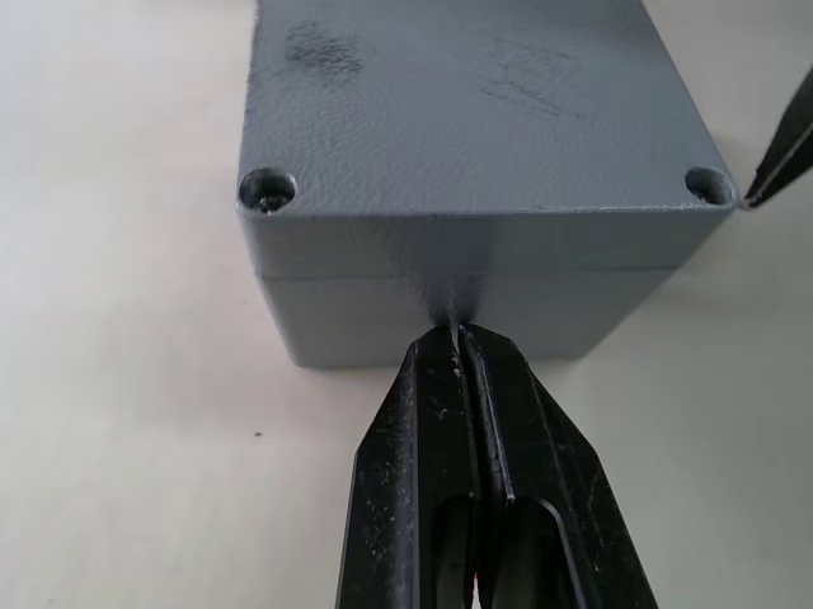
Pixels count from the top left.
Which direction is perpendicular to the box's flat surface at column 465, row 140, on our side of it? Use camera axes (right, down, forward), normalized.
x=0.08, y=-0.48, z=-0.88
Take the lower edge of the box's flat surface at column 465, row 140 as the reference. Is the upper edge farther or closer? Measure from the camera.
farther
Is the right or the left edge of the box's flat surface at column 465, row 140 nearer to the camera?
left
